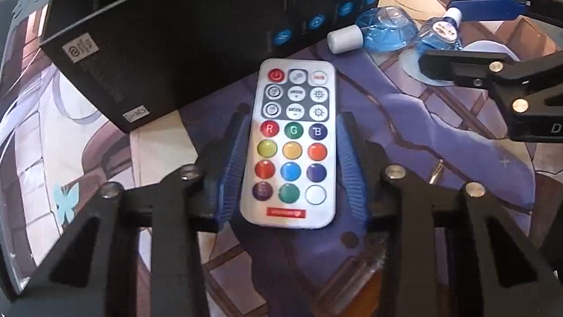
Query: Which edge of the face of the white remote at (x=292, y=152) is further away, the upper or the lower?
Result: Upper
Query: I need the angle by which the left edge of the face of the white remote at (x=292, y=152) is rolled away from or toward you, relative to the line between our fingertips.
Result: 1 deg away
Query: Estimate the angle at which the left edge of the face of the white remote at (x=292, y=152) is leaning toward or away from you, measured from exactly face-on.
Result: 1 deg away
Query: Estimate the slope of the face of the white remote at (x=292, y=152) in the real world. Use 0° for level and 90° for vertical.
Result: 2 deg
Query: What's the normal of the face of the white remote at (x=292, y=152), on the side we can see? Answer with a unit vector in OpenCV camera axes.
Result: x=-0.05, y=-0.26, z=-0.96
